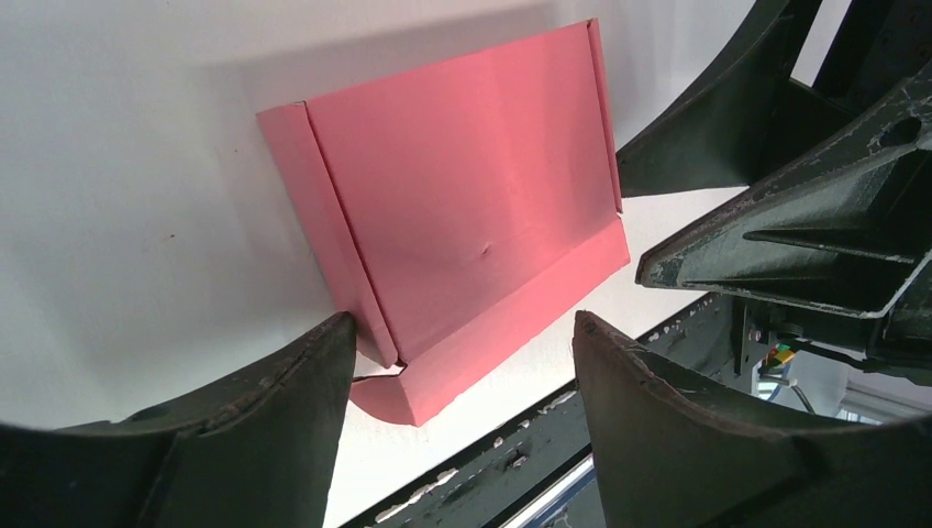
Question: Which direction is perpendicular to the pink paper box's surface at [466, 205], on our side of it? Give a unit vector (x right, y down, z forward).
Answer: x=0.63, y=0.12, z=-0.77

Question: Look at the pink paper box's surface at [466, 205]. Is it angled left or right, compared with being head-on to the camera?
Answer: right

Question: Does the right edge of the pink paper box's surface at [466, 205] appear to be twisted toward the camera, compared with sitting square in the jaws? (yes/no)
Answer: no

